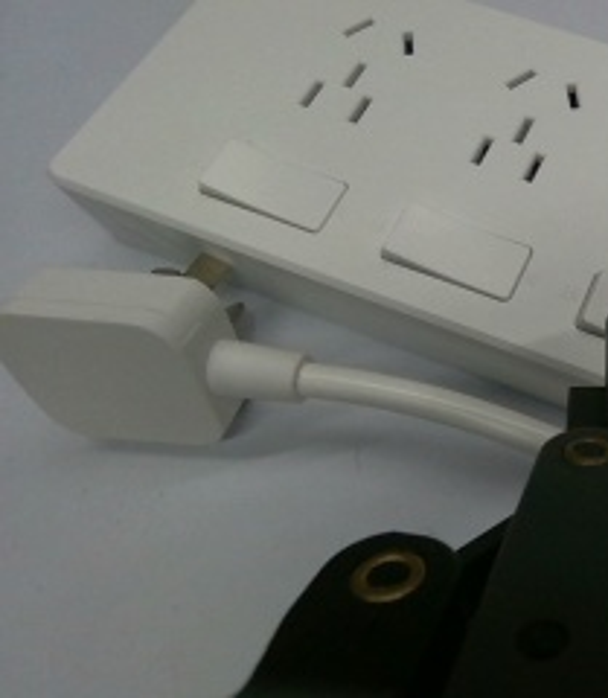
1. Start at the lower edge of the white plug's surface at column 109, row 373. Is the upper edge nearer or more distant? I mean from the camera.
Nearer.
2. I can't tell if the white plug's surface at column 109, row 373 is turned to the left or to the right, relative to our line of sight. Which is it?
Left.
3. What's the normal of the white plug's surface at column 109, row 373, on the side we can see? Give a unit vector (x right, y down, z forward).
(-0.35, 0.68, -0.64)
